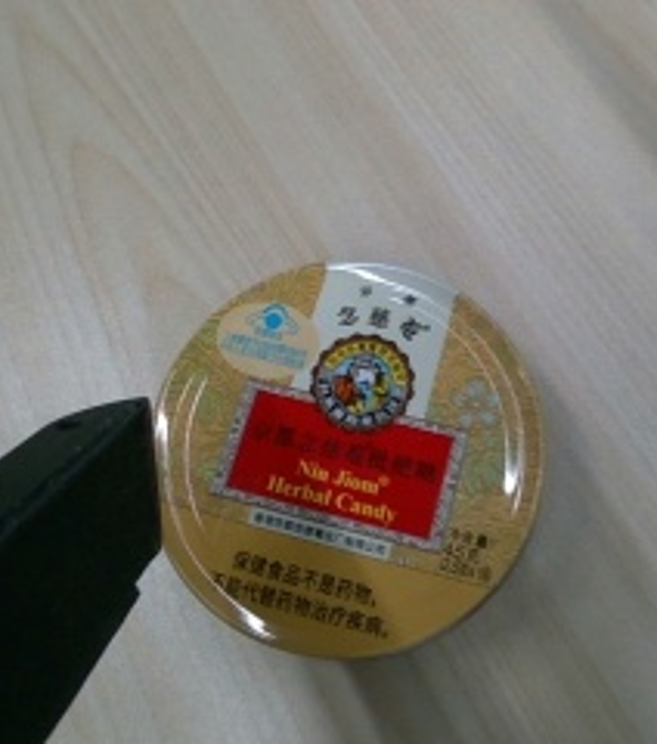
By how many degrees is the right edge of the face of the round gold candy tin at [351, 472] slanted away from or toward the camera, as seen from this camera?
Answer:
Toward the camera by 7°
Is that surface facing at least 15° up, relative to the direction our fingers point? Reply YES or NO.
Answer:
YES
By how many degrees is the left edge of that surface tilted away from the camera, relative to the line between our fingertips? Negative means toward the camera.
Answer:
2
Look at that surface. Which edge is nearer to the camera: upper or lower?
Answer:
The lower edge
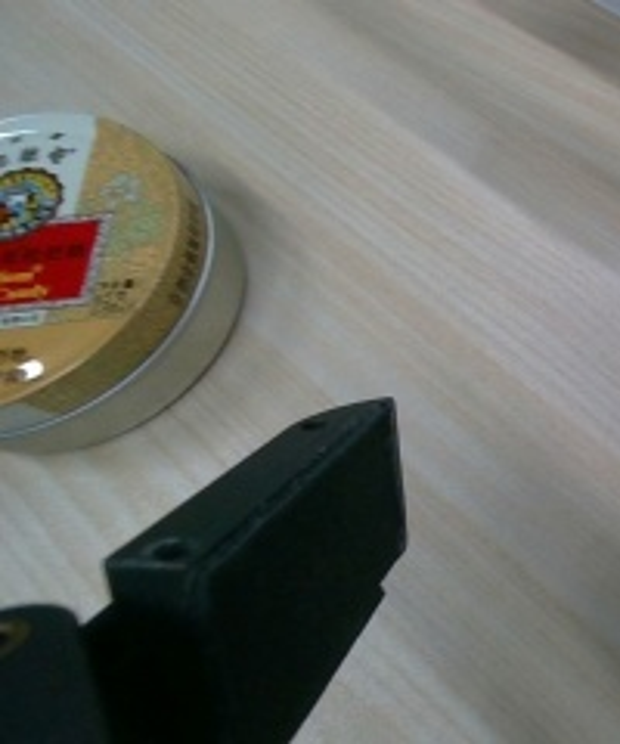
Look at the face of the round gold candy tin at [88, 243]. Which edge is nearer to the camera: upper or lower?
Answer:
The lower edge
